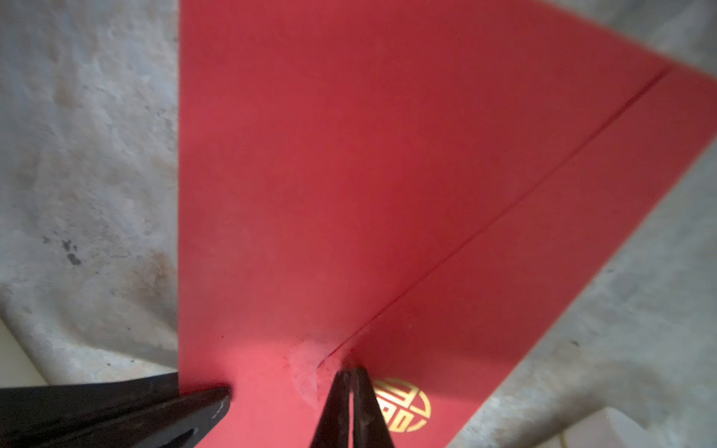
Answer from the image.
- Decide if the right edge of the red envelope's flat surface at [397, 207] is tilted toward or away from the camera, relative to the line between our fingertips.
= Toward.
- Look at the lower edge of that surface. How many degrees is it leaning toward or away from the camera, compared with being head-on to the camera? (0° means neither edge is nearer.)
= Away by 14 degrees.
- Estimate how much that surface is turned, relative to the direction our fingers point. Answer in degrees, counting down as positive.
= -5
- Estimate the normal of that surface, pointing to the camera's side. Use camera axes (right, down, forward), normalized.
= (-0.15, 0.30, -0.94)
